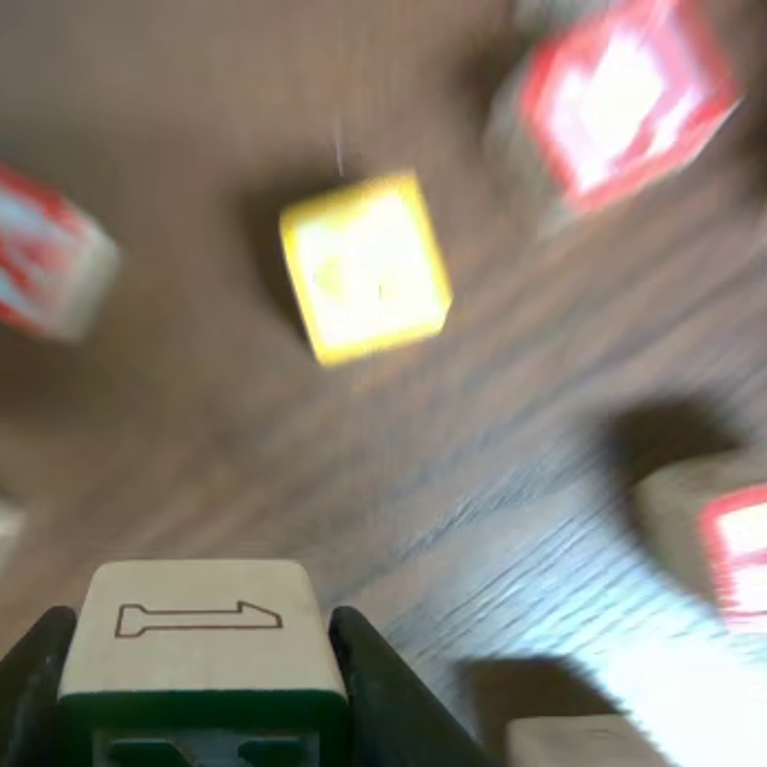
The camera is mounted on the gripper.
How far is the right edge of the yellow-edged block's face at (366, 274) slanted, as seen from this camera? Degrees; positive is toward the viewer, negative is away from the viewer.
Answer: -6
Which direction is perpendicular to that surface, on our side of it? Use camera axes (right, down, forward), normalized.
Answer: (0.12, 0.07, -0.99)
